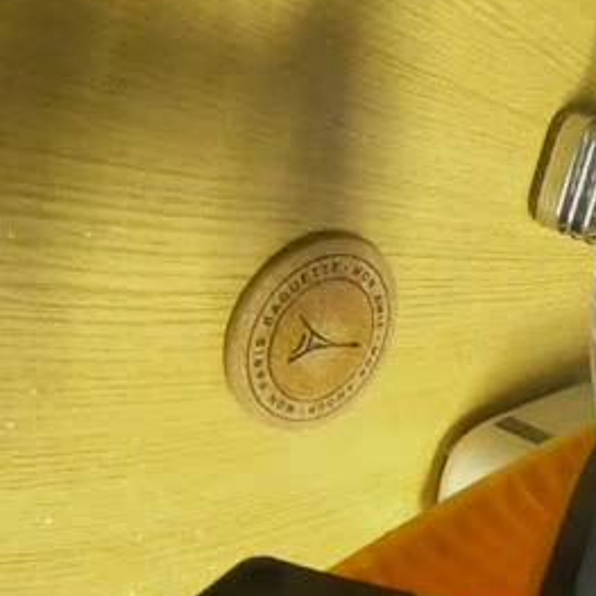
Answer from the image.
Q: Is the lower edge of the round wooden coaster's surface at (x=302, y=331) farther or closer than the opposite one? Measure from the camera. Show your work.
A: Normal (right, down, forward): (0.67, 0.31, -0.68)
Result: farther
